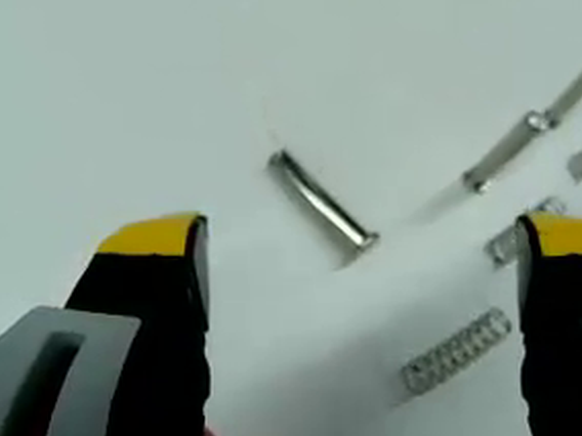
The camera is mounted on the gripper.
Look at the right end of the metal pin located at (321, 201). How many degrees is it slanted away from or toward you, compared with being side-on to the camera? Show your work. Ends: right (370, 248); left (274, 153)
Axis, left to right (right, down, forward): [0.67, 0.73, -0.13]
Result: toward by 7°
